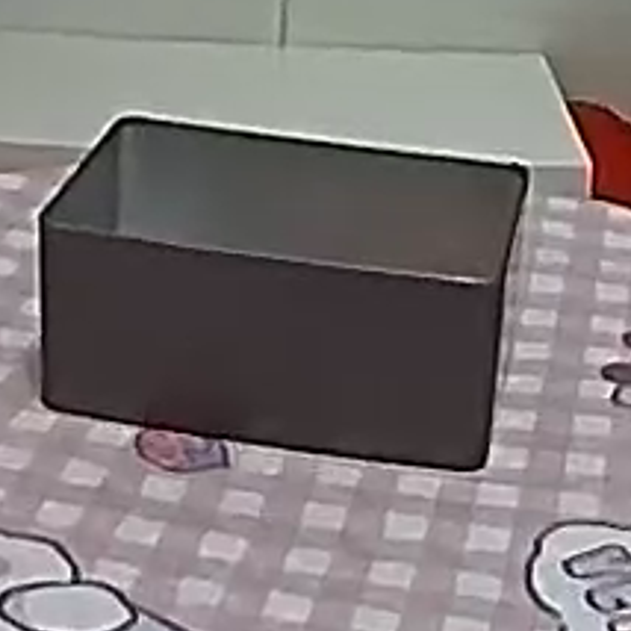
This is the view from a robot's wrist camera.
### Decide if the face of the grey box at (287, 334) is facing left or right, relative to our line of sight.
left

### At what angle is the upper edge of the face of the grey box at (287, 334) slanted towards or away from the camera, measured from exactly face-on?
27 degrees towards the camera

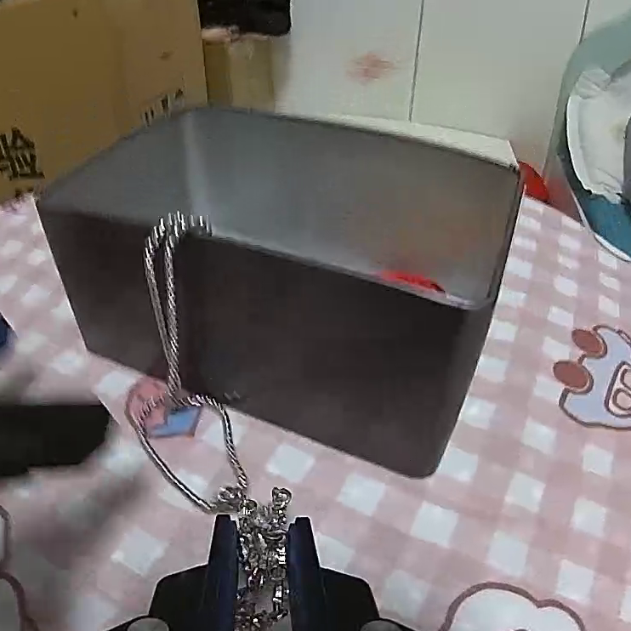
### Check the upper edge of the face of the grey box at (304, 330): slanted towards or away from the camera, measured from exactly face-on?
towards the camera

